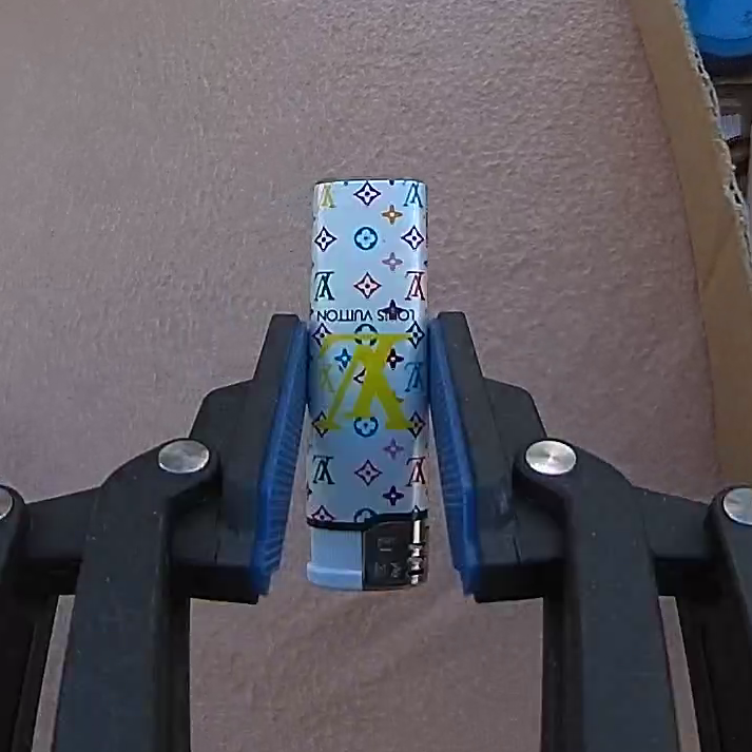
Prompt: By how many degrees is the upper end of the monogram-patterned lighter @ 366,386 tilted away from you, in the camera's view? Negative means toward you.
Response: -3

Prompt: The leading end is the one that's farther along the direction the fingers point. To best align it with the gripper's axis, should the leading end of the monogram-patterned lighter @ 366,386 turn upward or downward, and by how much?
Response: Turn it downward by 58 deg.

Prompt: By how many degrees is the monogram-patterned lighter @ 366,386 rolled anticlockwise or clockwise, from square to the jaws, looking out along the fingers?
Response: Anticlockwise by 1 deg.

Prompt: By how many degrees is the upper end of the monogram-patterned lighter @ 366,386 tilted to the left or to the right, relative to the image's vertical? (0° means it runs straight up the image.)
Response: To the left by 1 deg.

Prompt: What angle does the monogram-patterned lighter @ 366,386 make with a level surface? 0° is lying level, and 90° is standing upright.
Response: 11 deg.

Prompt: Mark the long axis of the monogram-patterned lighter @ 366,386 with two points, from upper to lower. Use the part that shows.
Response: 364,179 and 369,591

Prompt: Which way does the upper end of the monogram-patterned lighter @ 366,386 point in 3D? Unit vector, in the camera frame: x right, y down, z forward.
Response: (-0.02, -1.00, -0.03)

